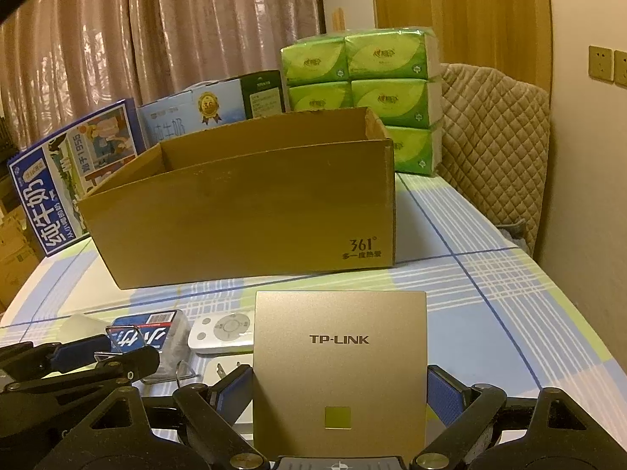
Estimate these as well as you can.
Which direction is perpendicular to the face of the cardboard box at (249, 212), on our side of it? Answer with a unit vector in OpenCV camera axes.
x=-0.06, y=0.53, z=-0.84
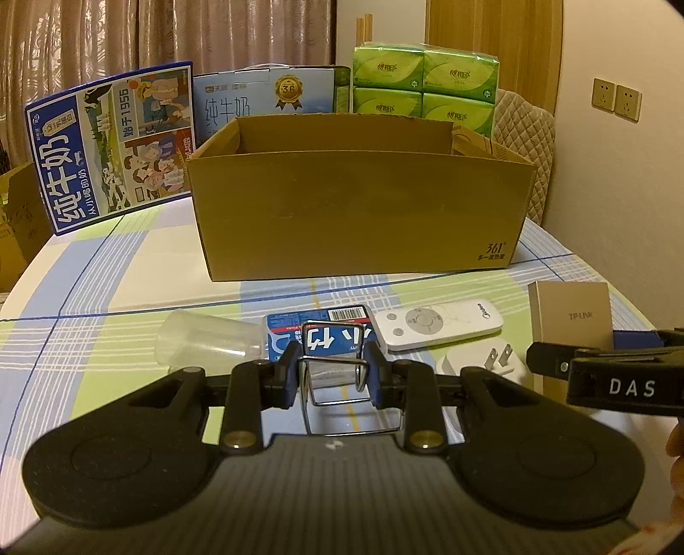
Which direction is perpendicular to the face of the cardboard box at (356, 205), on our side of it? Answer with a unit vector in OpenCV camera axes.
x=0.12, y=0.63, z=-0.77
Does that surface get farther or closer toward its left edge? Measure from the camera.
closer
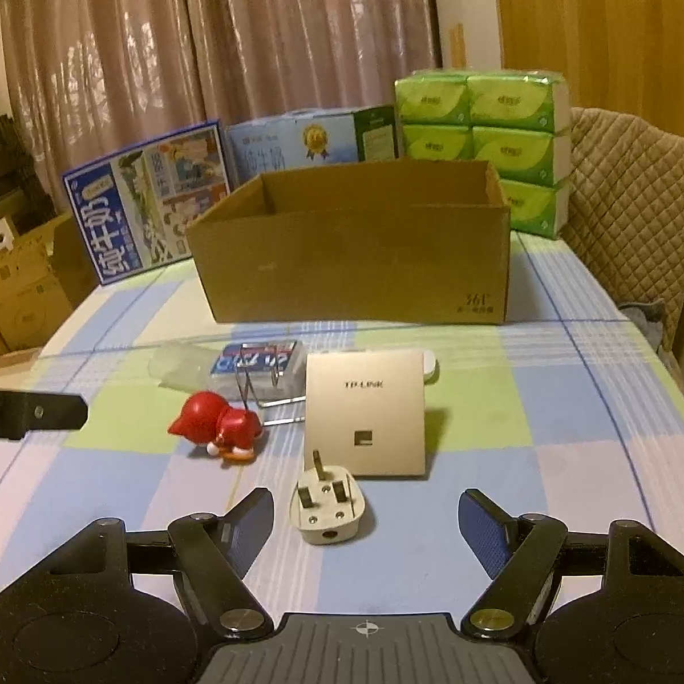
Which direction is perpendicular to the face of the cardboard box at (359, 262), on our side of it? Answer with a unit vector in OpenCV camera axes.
x=-0.22, y=0.61, z=-0.76
